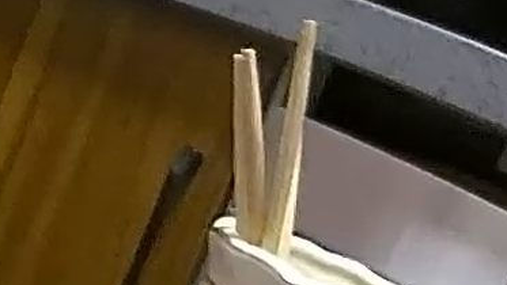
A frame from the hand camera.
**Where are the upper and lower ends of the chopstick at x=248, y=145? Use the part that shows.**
x=244, y=49 and x=250, y=242

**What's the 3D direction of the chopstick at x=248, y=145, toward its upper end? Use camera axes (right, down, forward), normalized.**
x=-0.02, y=-0.98, z=-0.21

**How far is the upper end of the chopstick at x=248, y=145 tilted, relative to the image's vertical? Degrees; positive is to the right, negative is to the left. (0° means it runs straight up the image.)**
-2

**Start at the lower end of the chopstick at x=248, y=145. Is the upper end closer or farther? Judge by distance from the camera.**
closer

